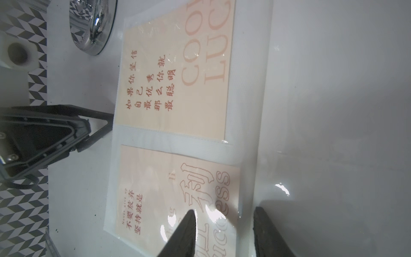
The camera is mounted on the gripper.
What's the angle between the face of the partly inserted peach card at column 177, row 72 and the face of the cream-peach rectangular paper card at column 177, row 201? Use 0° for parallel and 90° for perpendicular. 3°
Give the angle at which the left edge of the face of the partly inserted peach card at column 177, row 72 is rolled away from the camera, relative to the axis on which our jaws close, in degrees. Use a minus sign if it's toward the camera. 31
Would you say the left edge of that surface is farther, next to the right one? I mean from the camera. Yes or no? Yes
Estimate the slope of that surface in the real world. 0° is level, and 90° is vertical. 4°
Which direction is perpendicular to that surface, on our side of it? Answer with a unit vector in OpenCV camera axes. [-0.54, -0.06, -0.84]
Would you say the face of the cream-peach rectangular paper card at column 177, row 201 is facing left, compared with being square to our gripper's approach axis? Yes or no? Yes
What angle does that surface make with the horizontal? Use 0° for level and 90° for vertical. 5°
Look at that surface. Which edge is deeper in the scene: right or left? Left
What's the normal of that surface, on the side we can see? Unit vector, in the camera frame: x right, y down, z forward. [-0.50, -0.02, -0.86]
